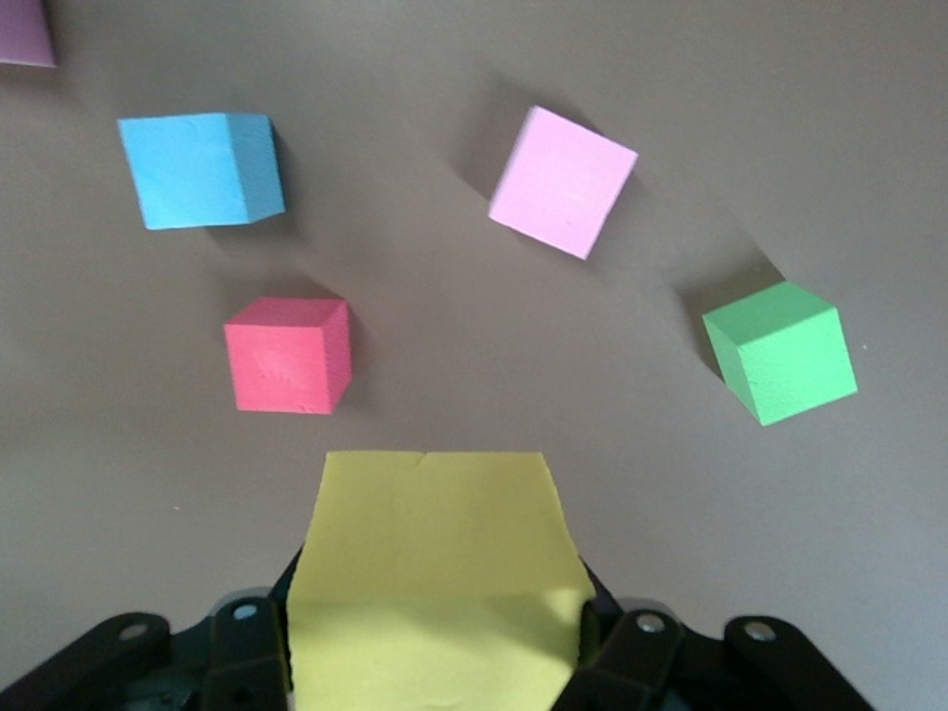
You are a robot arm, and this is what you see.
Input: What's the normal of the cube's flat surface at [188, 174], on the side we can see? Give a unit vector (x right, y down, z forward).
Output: [-0.03, 0.36, -0.93]
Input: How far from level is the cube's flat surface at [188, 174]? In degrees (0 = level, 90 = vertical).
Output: 1 degree
